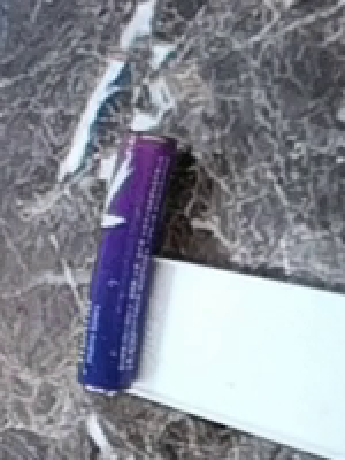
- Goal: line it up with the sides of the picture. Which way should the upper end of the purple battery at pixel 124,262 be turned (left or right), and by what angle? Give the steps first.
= Ends: upper 152,134; lower 106,392
Result: Turn it 10° left.
